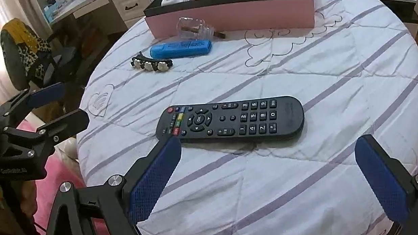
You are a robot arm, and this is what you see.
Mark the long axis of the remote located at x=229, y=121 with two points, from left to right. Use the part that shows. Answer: x=155, y=125 and x=304, y=114
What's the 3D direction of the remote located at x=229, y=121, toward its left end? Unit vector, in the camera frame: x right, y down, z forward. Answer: [-0.91, 0.07, 0.42]
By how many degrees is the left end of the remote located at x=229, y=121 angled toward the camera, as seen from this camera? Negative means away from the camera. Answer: -22
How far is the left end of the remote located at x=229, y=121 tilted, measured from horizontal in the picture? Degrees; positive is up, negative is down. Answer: -4
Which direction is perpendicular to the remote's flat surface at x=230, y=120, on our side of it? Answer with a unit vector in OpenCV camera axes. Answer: [-0.39, -0.55, -0.74]
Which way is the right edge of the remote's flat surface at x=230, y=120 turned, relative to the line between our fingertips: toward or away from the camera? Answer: toward
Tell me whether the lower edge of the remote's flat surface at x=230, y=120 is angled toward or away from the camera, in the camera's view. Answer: toward
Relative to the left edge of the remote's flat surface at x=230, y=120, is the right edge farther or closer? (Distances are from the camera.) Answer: closer
